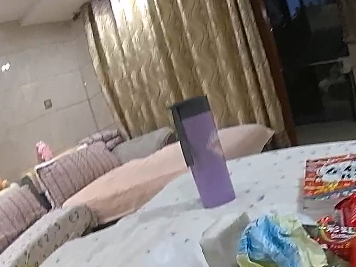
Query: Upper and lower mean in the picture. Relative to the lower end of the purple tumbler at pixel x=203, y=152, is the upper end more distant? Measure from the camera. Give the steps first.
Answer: Ends: upper x=188, y=99; lower x=220, y=205
Axis, lower to upper (right, down, forward): (-0.32, -0.94, -0.08)
Result: No.
